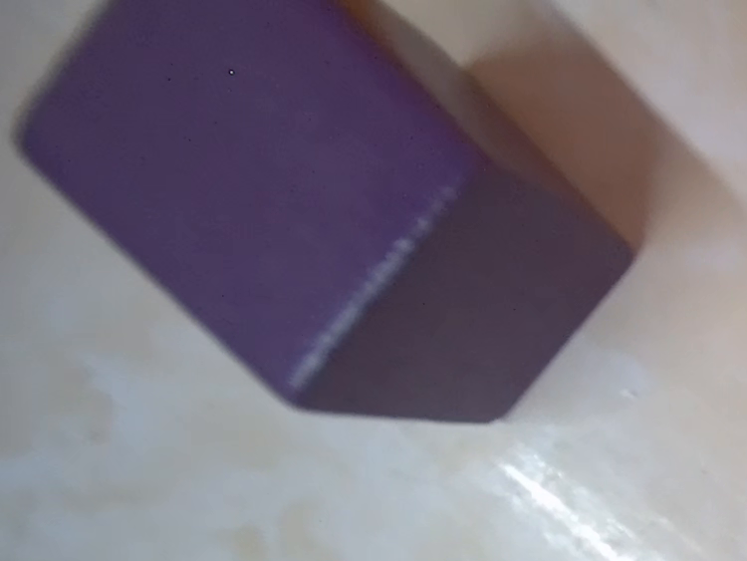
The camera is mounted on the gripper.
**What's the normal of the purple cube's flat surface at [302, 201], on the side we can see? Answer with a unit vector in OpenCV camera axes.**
[-0.62, -0.14, -0.77]

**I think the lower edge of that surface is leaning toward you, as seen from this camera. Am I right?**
yes

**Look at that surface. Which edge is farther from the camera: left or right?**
left

